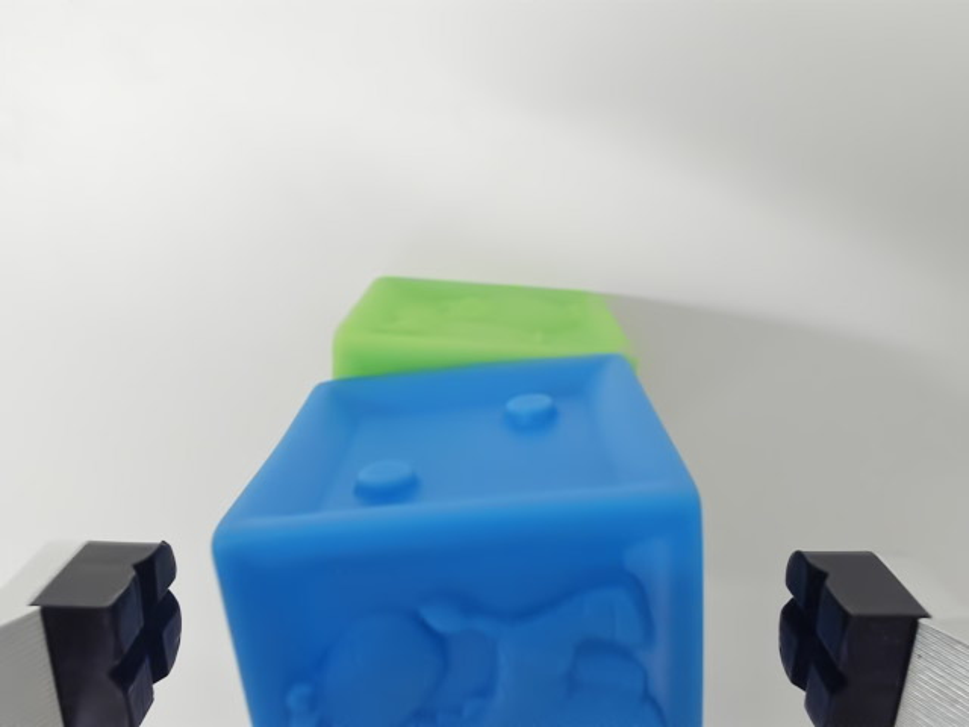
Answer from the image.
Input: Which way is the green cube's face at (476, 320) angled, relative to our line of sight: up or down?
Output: up
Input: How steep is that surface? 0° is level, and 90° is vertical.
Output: 88°
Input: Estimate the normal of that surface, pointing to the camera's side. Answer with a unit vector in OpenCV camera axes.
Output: (0.07, -0.94, -0.33)
